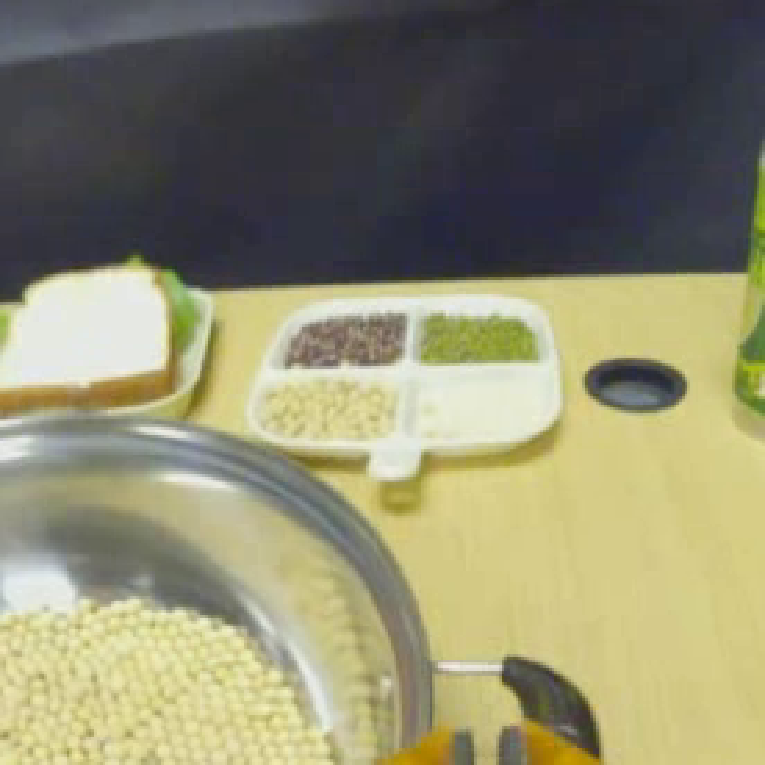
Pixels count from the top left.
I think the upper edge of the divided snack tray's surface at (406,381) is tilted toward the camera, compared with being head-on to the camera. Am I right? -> nope
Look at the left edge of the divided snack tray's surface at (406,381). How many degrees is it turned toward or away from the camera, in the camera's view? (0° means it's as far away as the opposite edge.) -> away by 9 degrees
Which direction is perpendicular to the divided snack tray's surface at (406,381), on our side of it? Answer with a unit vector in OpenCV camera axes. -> (-0.09, -0.84, -0.53)
